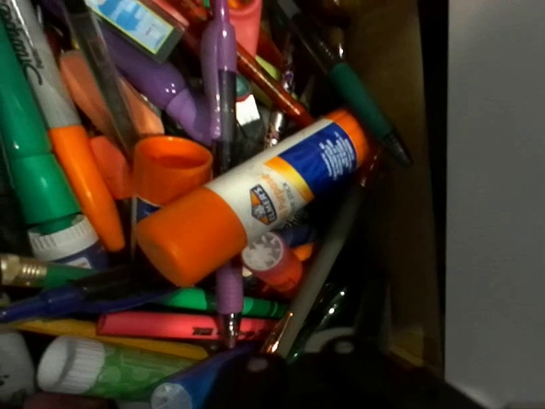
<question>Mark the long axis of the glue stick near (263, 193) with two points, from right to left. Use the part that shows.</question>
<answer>(364, 130) and (151, 263)</answer>
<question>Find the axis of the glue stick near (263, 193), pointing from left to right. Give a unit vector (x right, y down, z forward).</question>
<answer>x=0.75, y=-0.52, z=0.42</answer>
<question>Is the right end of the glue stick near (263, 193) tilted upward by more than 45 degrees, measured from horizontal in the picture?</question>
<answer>Nope</answer>
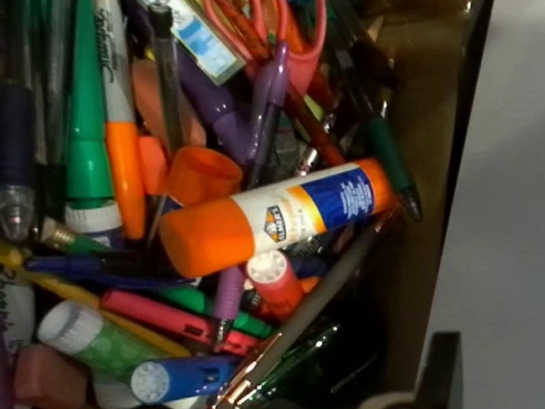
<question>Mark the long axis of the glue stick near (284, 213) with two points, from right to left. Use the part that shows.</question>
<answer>(391, 178) and (165, 253)</answer>
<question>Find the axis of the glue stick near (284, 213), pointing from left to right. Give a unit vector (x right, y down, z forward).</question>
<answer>x=0.86, y=-0.31, z=0.40</answer>
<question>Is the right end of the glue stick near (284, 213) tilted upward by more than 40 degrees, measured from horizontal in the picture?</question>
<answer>Nope</answer>
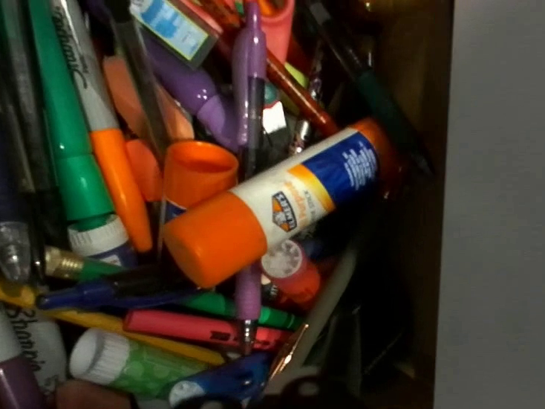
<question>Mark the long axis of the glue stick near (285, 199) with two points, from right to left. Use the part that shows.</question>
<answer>(387, 138) and (177, 264)</answer>
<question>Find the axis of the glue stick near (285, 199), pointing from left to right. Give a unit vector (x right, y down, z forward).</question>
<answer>x=0.78, y=-0.48, z=0.40</answer>
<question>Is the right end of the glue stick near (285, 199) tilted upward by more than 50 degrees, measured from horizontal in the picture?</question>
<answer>Nope</answer>
